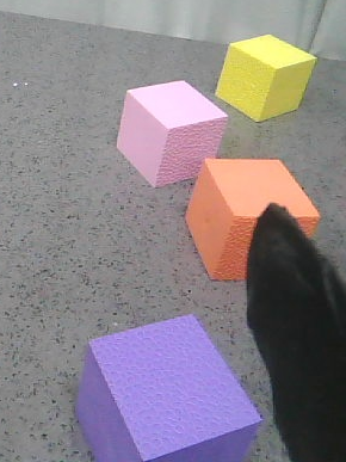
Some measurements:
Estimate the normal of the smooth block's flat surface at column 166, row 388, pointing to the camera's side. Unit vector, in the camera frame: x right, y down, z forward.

x=0.21, y=-0.72, z=-0.66

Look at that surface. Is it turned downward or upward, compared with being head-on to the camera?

Up

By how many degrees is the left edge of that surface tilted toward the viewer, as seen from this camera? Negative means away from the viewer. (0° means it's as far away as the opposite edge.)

14

